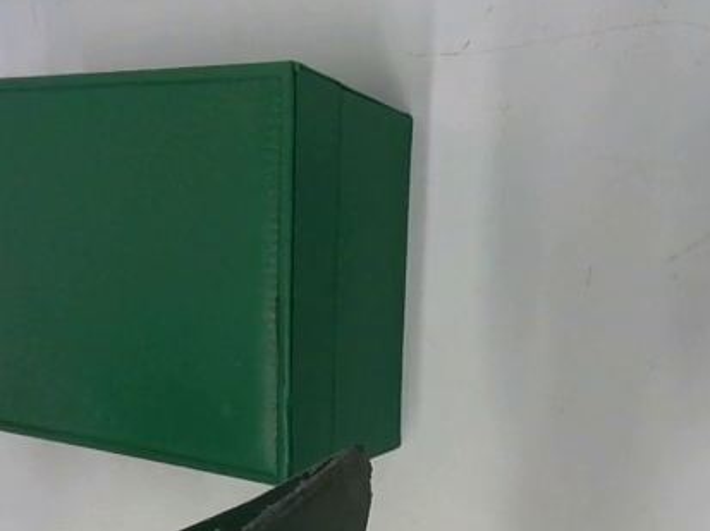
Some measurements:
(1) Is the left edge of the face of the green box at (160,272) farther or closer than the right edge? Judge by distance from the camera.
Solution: Farther
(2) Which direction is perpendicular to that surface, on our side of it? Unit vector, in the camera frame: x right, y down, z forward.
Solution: x=-0.59, y=-0.04, z=-0.81
